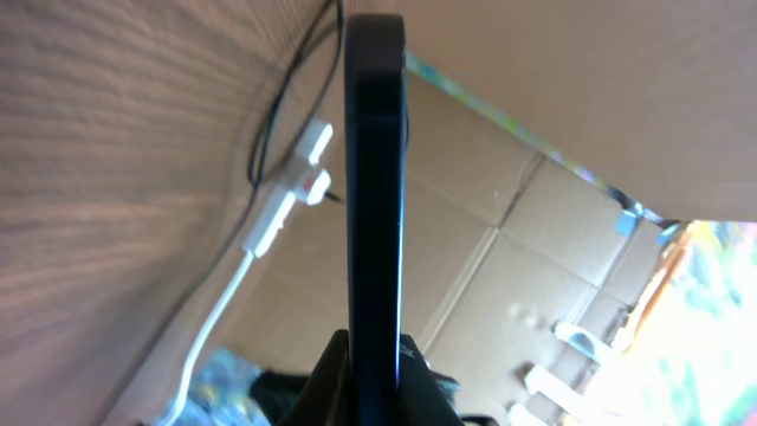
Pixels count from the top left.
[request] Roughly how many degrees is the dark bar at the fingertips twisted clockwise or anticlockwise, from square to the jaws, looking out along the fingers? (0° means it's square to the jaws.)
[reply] 0°.
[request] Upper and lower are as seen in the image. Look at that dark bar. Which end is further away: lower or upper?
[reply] The lower end.
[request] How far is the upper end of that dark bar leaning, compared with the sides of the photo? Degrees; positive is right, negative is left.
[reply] 0
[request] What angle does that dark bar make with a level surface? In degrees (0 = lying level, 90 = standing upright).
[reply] 29°.
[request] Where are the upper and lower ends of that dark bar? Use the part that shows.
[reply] (375, 15) and (374, 425)
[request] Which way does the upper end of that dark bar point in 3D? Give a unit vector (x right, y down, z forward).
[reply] [0.00, -0.95, -0.31]
